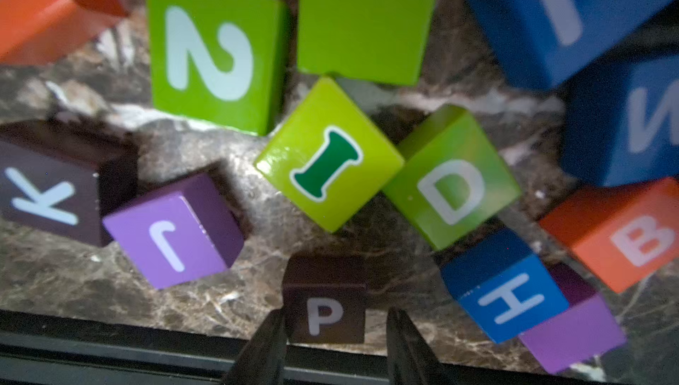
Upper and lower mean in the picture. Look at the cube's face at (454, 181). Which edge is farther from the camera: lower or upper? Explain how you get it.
Normal (right, down, forward): x=-0.01, y=0.44, z=-0.90
Result: Lower.
